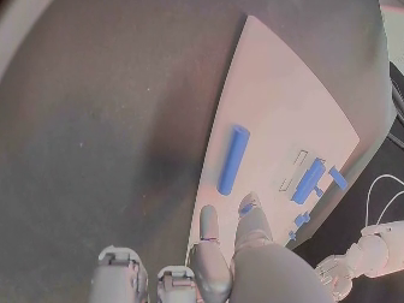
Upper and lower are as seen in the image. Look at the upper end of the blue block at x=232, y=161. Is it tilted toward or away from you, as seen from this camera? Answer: Toward me
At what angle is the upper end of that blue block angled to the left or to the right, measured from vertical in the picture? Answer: To the right by 18 deg
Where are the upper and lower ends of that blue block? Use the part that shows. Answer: x=243, y=127 and x=222, y=194
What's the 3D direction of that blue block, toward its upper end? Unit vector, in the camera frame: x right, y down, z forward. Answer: (0.22, -0.89, -0.41)
